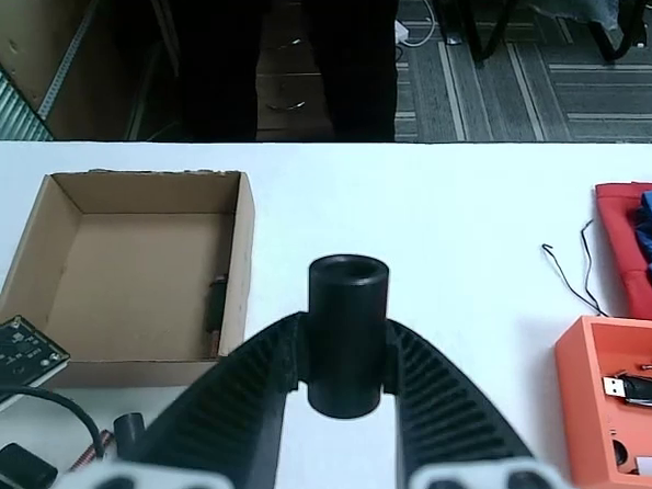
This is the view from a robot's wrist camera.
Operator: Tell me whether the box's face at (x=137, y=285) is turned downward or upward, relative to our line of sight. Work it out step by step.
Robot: Normal (right, down, forward): (-0.05, -0.54, -0.84)
Result: up
